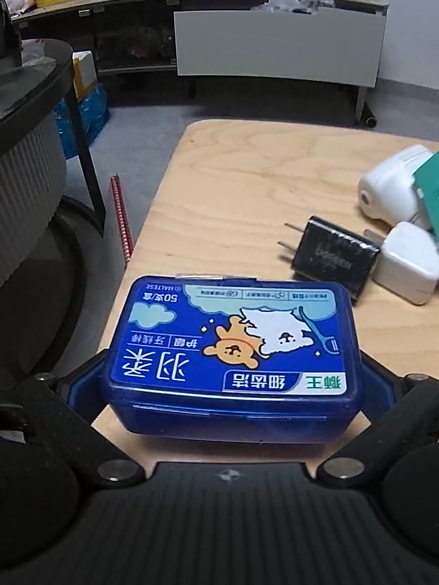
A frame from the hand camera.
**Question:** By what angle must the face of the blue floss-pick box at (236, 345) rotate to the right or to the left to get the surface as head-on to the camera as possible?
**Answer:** turn it to the right by 1°

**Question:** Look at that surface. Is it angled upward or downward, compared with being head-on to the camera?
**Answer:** upward

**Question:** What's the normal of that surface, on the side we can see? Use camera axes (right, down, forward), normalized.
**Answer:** x=-0.05, y=-0.63, z=-0.77

